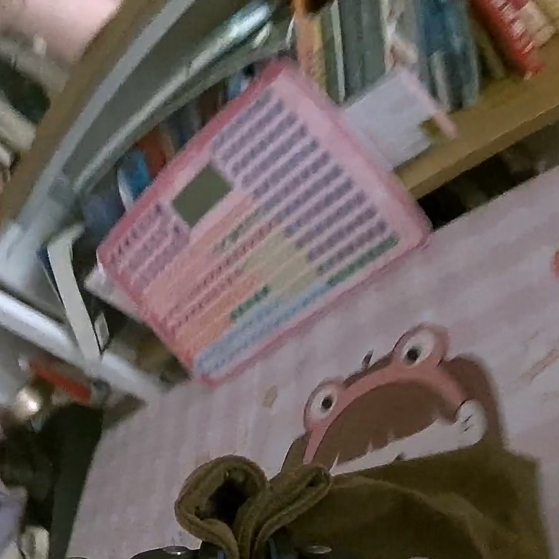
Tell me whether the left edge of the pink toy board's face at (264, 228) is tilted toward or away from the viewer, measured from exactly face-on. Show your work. Normal (right, down, forward): [-0.31, 0.29, -0.90]
Result: away from the viewer
